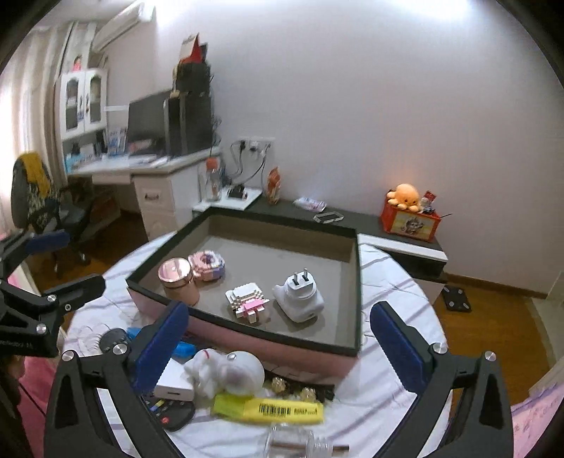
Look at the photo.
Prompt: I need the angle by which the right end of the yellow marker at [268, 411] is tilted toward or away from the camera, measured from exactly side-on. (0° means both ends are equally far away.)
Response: 1° away from the camera

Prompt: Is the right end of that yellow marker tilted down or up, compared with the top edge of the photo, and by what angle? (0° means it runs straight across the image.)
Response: 5° down

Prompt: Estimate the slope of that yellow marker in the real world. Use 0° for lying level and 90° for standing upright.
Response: 2°

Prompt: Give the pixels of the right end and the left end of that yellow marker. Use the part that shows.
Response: [323, 412] and [213, 403]

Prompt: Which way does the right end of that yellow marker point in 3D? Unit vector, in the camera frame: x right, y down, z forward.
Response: x=1.00, y=0.09, z=0.01

